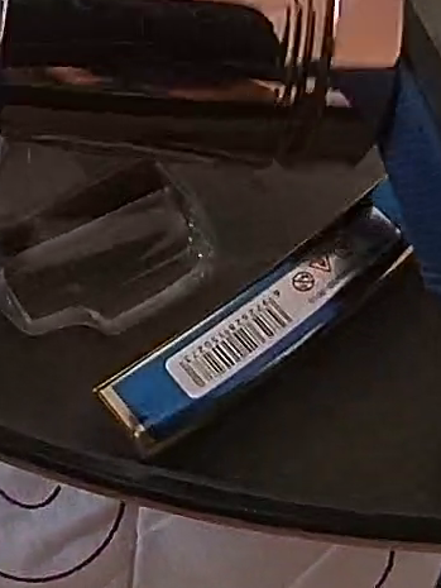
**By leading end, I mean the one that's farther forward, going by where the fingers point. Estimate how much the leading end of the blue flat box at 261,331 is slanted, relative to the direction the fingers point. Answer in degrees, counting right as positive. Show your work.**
Ends: right 392,223; left 121,427
Axis, left to right (right, down, forward): x=0.77, y=-0.60, z=0.22
Fingers: x=-0.05, y=-0.77, z=0.63
Result: 55

